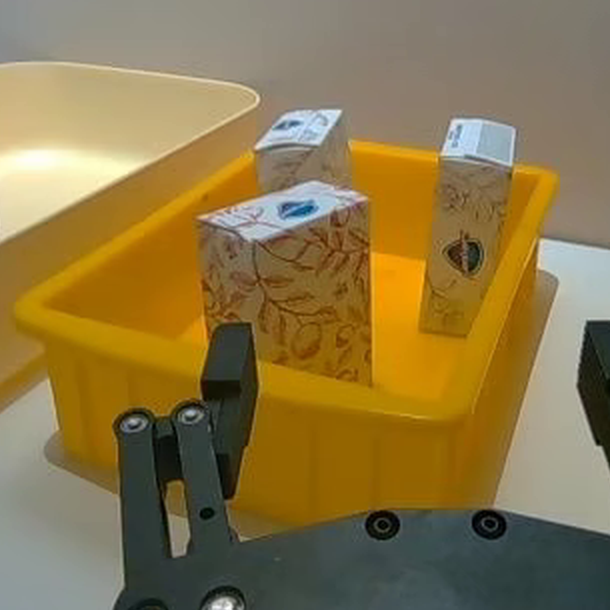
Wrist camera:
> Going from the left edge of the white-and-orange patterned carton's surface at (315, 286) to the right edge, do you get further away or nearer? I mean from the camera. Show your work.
Normal (right, down, forward): [0.59, 0.39, -0.71]
Result: further away
